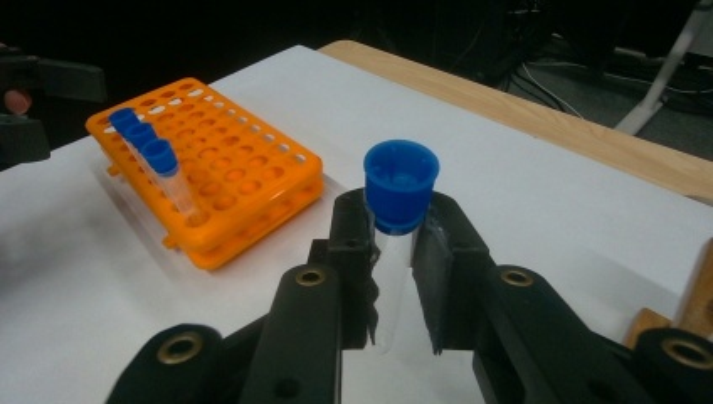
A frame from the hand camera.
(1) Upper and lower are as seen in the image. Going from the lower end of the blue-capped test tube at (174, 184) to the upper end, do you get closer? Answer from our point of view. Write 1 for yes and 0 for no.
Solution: 1
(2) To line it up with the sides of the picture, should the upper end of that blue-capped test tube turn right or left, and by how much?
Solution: Turn it 29° right
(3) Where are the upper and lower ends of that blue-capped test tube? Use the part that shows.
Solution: (150, 140) and (196, 225)
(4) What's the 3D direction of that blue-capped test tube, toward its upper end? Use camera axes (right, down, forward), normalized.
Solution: [0.04, -0.61, -0.79]
